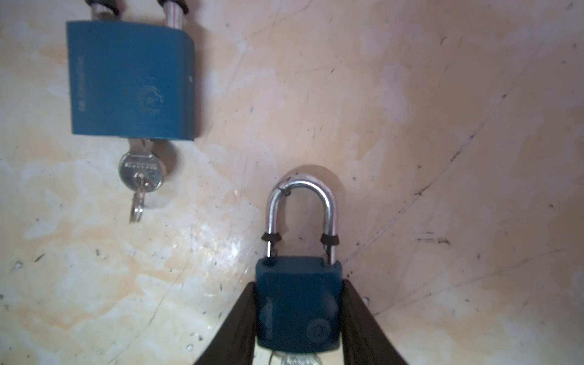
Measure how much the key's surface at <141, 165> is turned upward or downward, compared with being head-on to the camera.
Downward by 2 deg.
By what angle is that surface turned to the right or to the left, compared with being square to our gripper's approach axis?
To the right by 3 deg.
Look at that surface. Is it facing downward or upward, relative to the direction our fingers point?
Upward.
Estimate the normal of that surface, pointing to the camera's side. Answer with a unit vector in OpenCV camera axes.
x=0.04, y=0.09, z=-1.00
